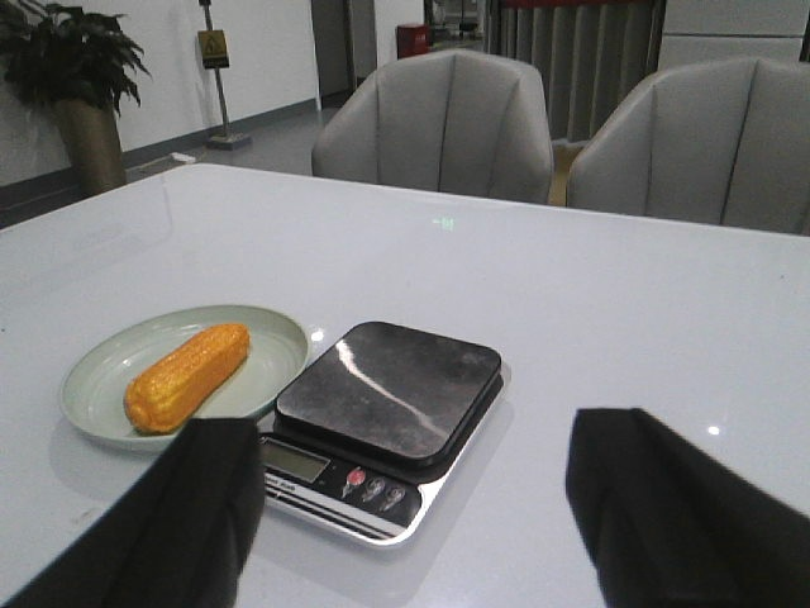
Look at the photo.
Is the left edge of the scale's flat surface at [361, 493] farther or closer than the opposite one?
farther
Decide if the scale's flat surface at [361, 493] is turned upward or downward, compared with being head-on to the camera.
up
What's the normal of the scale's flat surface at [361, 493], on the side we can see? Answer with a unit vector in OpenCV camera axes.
(-0.12, -0.83, -0.55)
